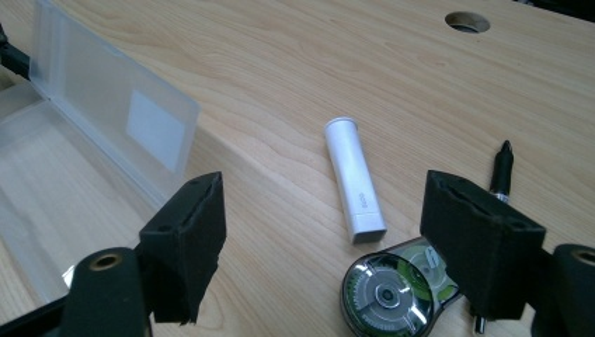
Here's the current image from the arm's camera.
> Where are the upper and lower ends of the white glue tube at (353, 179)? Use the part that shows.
(337, 118) and (370, 242)
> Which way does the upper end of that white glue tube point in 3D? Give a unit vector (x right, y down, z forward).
x=-0.12, y=-0.82, z=0.56
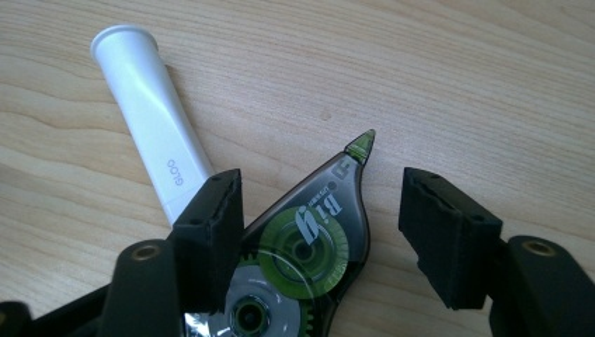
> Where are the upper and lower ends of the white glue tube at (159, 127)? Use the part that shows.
(115, 26) and (197, 212)
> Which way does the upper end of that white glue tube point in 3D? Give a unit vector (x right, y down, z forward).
x=-0.48, y=-0.84, z=0.25
